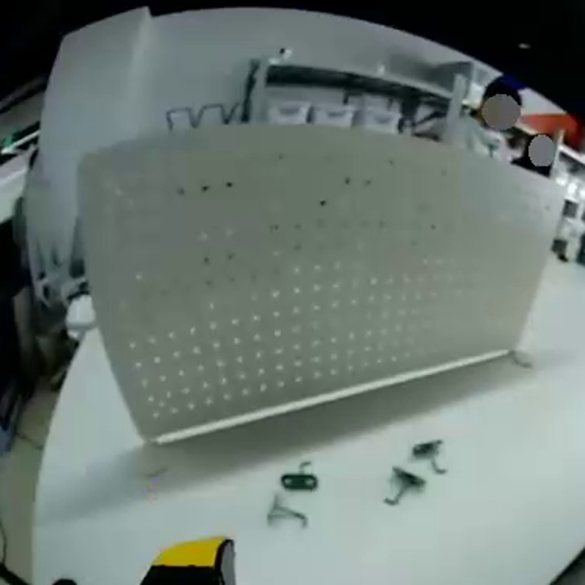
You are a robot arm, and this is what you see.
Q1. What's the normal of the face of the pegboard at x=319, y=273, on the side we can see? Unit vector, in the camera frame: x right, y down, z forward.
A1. (0.26, 0.36, -0.90)

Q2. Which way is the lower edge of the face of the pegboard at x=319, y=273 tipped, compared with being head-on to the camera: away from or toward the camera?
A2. away

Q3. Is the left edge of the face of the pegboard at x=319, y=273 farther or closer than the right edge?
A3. closer

